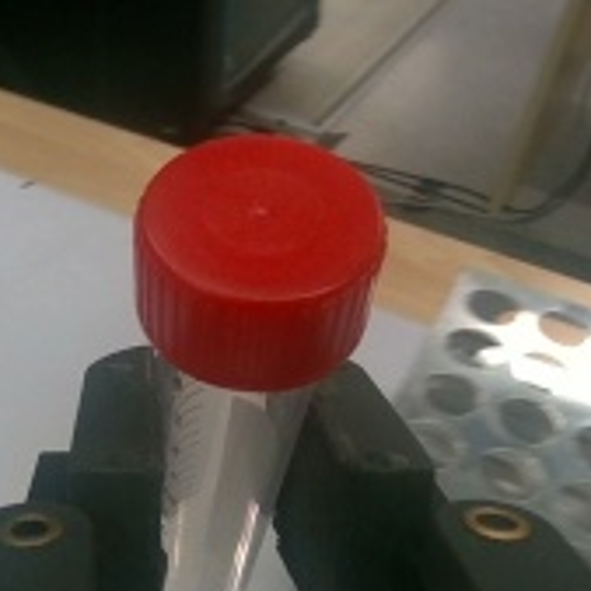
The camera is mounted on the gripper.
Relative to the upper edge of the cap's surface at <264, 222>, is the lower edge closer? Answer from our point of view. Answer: Yes
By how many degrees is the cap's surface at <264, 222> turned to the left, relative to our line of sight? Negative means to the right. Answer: -8
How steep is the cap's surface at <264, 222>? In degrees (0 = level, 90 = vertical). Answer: 11 degrees
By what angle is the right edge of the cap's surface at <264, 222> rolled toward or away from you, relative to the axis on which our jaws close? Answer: 0 degrees
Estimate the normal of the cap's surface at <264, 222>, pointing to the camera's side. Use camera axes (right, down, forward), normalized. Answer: [0.14, -0.61, -0.78]
